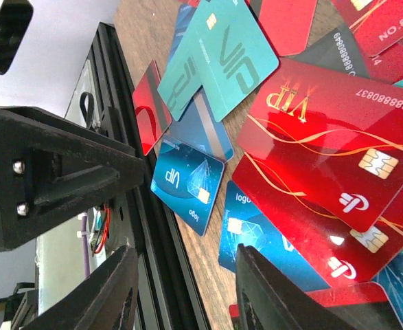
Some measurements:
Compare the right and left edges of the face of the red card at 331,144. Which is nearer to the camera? The right edge.
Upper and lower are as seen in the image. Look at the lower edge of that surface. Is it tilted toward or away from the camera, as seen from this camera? Toward the camera.
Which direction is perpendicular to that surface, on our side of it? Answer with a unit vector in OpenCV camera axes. x=-0.79, y=-0.12, z=-0.61
